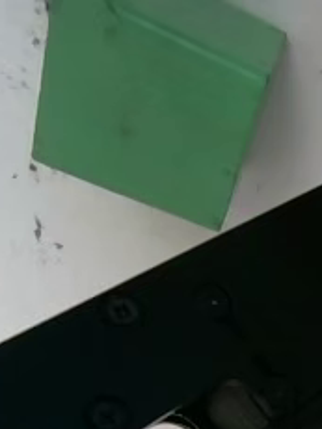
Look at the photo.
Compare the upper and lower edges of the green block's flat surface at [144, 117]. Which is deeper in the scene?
lower
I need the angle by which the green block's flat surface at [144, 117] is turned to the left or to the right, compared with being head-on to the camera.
15 deg left
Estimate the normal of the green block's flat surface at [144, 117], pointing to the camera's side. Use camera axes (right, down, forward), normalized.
[-0.23, 0.44, -0.87]
